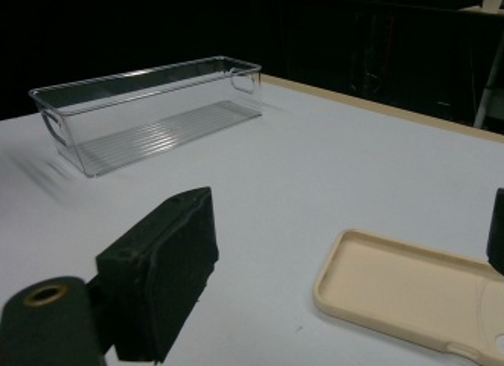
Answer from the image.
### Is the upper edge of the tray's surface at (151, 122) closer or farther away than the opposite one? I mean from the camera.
closer

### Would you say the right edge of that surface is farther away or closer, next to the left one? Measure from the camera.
farther away

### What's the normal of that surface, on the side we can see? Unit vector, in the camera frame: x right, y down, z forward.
[0.67, 0.32, -0.67]

